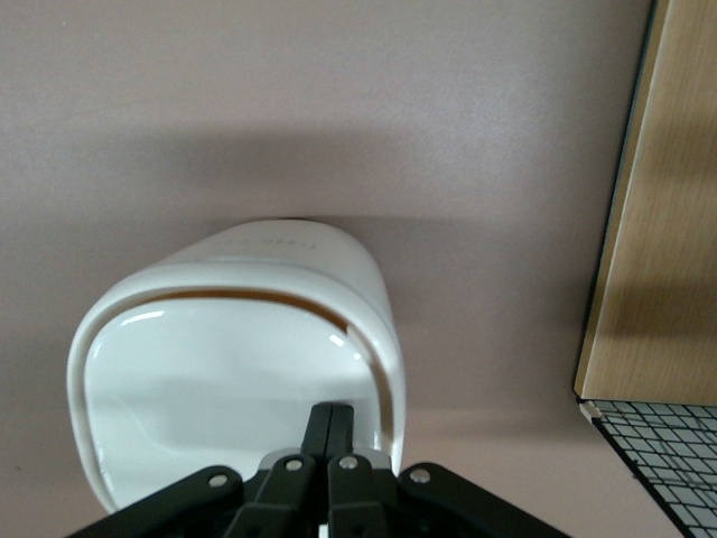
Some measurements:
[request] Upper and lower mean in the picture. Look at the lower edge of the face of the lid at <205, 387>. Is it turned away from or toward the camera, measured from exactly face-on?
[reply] away from the camera
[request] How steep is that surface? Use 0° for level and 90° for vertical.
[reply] 1°
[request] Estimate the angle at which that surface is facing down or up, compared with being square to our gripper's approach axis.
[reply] 8° down
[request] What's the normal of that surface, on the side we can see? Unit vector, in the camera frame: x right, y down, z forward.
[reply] [-0.05, 0.26, -0.96]
